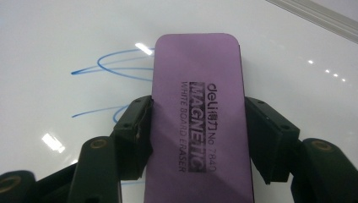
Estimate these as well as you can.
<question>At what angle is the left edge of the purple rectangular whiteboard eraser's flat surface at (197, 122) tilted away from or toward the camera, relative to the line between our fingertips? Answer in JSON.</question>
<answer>{"direction": "away", "degrees": 4}</answer>
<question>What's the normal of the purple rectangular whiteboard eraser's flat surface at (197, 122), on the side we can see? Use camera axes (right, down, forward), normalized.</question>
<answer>x=-0.06, y=-0.24, z=-0.97</answer>
